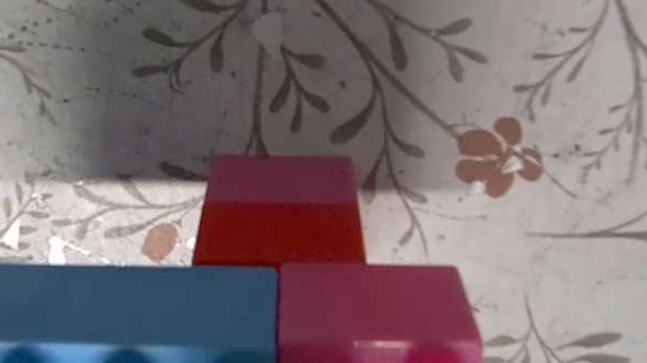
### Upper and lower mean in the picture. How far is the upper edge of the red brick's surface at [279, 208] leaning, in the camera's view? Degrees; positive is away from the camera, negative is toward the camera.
57

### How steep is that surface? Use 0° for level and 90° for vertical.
88°

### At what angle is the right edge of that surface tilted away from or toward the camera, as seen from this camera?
3° toward the camera

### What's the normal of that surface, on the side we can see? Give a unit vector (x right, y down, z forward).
x=0.00, y=-0.86, z=-0.51

